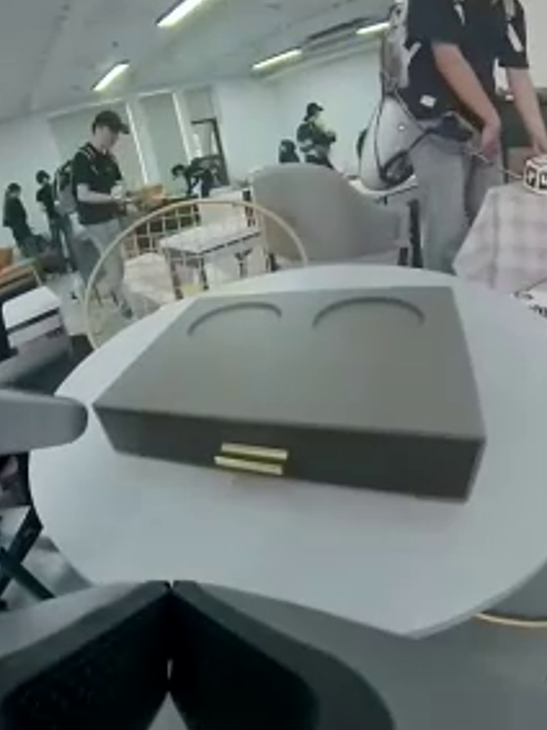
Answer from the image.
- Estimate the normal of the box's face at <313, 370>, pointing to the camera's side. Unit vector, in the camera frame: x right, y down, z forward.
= (-0.13, -0.85, -0.51)
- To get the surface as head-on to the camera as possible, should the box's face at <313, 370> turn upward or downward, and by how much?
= turn it 58° downward
